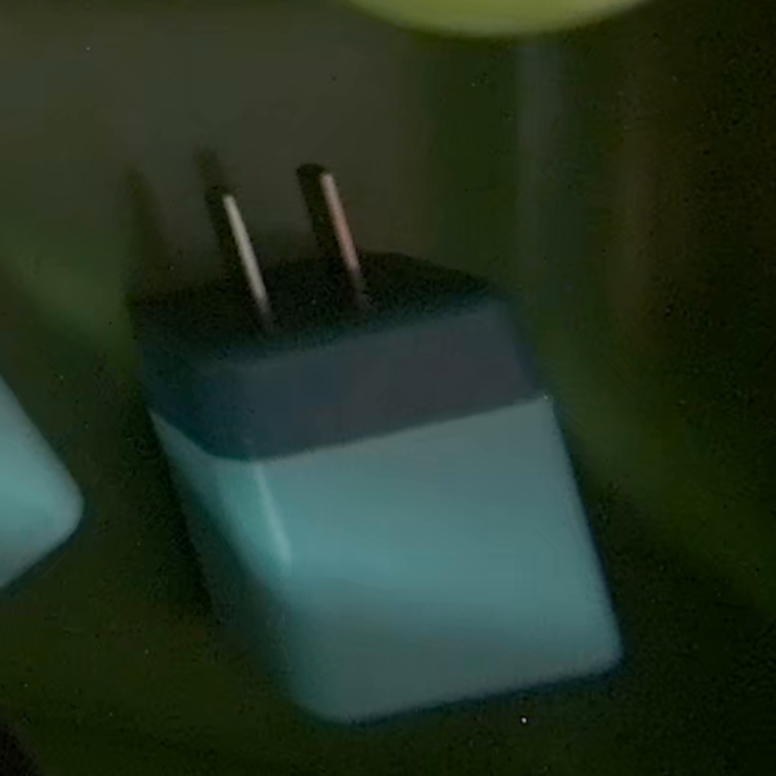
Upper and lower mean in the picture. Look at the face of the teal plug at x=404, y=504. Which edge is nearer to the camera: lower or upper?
the upper edge

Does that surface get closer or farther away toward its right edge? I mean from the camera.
farther away

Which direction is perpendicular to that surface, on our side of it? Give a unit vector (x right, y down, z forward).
x=0.52, y=0.22, z=-0.83

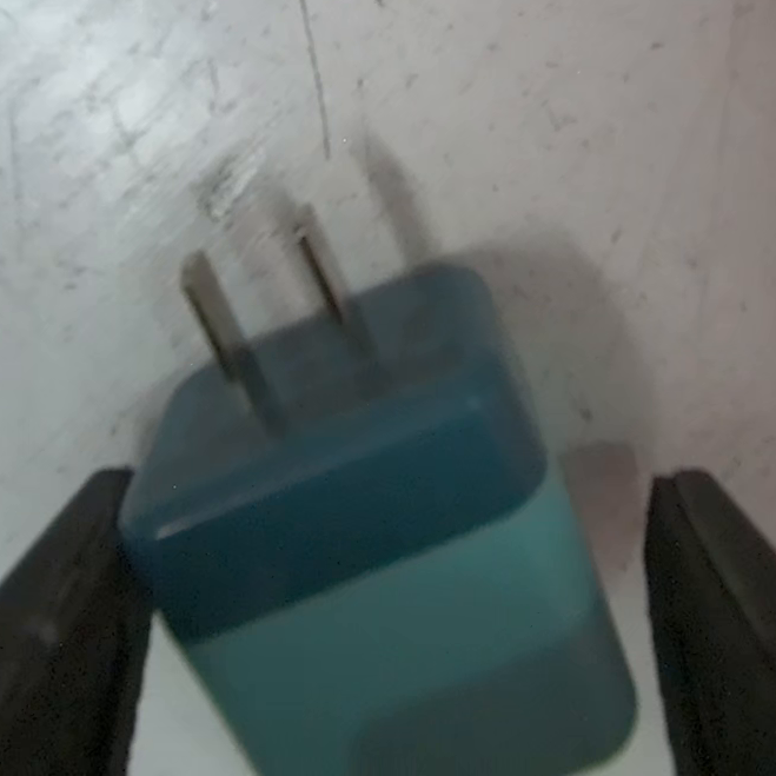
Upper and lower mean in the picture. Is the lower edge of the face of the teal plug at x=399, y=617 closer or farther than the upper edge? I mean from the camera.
farther

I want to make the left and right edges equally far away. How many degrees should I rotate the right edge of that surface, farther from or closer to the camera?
turn it closer to the camera by 1°

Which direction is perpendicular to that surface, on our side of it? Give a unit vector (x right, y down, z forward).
x=0.00, y=0.56, z=-0.83

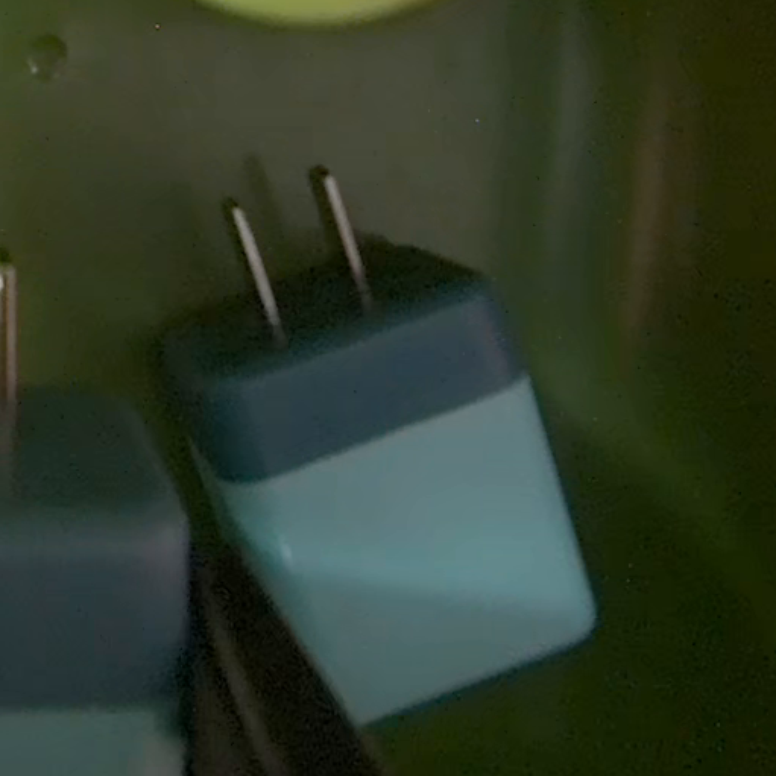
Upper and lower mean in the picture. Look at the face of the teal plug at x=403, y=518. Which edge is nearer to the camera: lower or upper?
the upper edge

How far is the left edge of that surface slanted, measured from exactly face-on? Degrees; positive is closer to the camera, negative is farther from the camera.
25

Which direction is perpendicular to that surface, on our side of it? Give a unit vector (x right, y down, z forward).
x=0.40, y=0.25, z=-0.88

